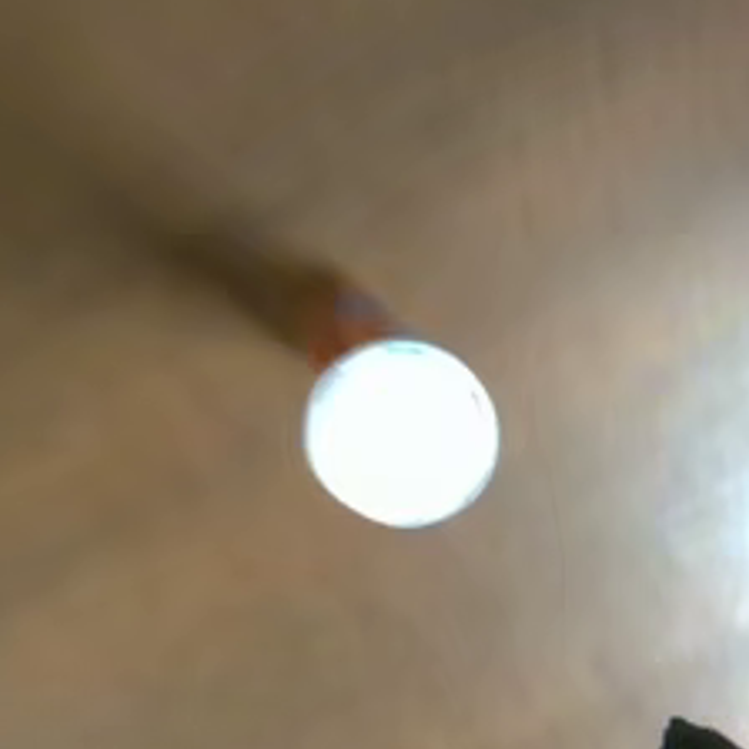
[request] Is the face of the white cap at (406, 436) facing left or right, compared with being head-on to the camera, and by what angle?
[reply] 8 deg right
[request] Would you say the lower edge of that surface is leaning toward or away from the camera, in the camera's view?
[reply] away
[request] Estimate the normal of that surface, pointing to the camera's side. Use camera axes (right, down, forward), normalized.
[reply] x=0.12, y=0.19, z=-0.97
